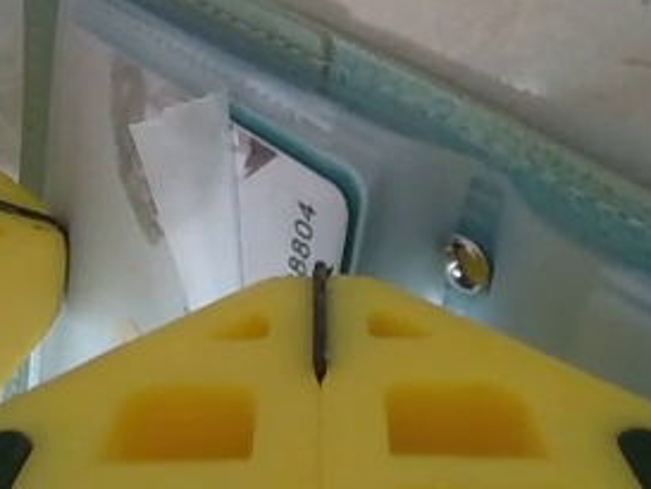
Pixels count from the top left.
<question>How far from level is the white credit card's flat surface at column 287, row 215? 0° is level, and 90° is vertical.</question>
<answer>8 degrees</answer>
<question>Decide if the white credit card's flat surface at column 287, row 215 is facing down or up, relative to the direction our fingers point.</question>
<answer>up</answer>
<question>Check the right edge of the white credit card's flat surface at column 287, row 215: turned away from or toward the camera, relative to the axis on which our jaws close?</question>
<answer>toward the camera</answer>
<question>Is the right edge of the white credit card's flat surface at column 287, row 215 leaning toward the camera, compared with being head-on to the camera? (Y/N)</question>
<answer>Y</answer>
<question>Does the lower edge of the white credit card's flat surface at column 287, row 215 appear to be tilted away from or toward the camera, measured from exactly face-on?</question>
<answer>away from the camera</answer>
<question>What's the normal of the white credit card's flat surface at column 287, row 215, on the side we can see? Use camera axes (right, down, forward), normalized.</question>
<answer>[-0.59, 0.28, -0.76]</answer>
